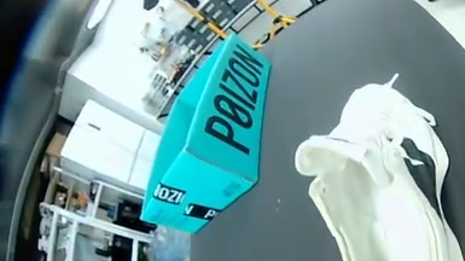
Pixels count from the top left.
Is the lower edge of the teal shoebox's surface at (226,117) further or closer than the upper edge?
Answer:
closer
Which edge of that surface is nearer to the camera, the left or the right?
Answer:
the left edge
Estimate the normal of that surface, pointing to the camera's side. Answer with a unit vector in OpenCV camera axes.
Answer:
(0.58, -0.52, -0.63)
